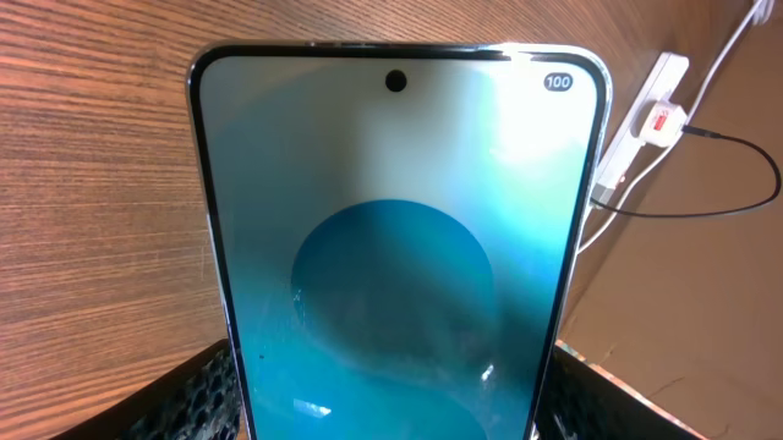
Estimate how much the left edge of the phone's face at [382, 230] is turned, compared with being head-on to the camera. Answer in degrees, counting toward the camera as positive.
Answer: -2
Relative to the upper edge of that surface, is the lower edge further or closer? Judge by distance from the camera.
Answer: further
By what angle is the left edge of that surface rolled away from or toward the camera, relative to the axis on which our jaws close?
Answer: 0°
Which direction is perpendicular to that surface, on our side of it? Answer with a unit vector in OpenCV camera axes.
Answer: (-0.01, 0.34, -0.94)
